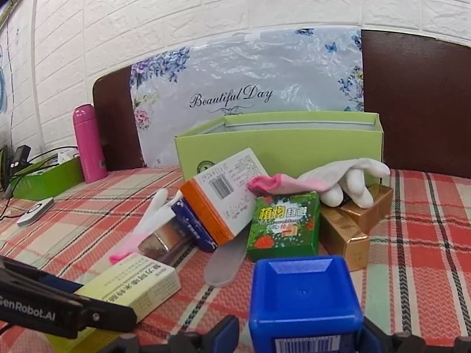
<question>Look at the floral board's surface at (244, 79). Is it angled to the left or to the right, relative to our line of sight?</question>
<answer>left</answer>
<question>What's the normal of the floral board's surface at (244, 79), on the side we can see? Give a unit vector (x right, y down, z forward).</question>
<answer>[-0.42, 0.31, -0.86]</answer>
